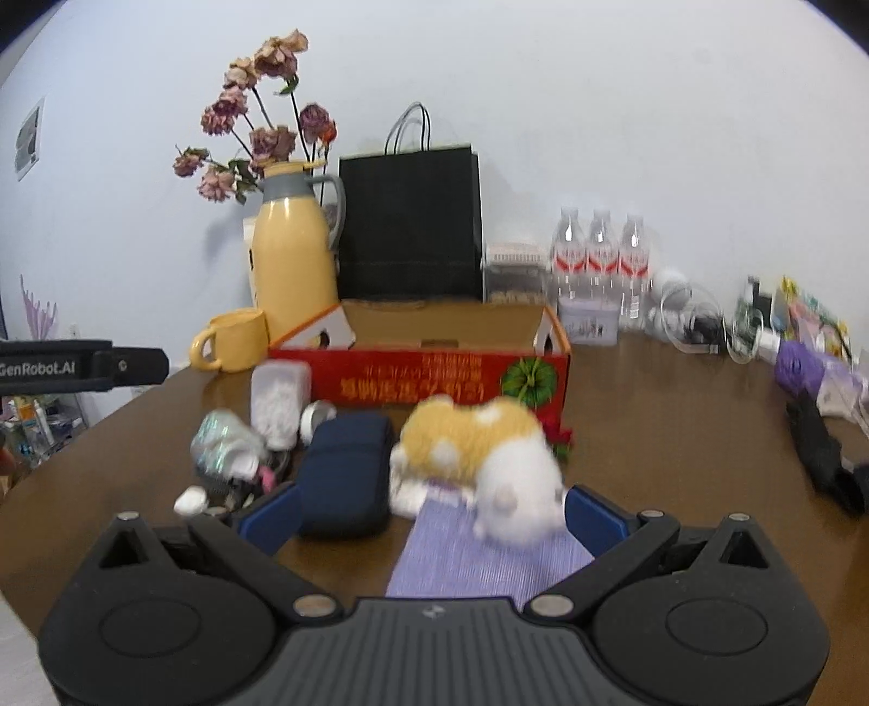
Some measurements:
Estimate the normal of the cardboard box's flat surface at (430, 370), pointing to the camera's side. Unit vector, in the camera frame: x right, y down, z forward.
(-0.15, 0.37, -0.92)

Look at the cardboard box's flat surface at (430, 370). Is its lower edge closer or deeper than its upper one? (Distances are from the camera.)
Deeper.

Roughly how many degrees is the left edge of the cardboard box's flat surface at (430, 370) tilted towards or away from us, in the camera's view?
Away from us by 10°.

